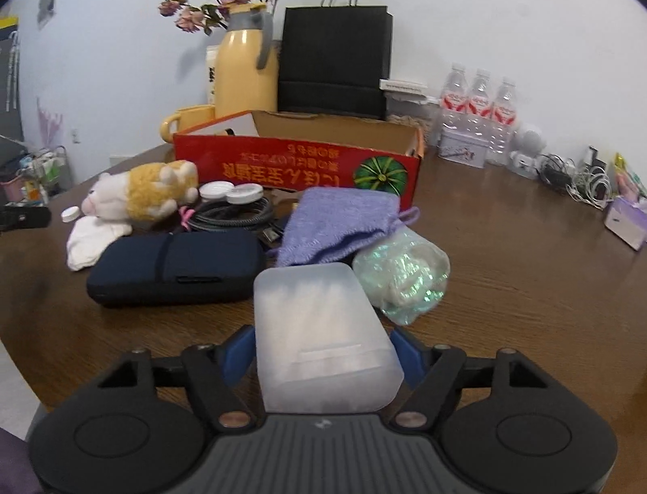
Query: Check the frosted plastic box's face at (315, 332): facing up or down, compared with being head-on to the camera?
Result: up
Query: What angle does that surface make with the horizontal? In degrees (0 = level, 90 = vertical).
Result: 4 degrees
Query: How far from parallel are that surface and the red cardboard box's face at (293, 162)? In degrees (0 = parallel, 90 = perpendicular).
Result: 86 degrees
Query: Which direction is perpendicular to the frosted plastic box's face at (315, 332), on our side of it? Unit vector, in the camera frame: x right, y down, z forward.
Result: (0.00, -0.86, -0.51)
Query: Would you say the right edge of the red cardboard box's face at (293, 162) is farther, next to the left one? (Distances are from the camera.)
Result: no
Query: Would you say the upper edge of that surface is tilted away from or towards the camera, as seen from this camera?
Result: towards the camera
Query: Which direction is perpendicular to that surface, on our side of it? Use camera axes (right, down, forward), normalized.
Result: (-0.28, 0.54, -0.79)
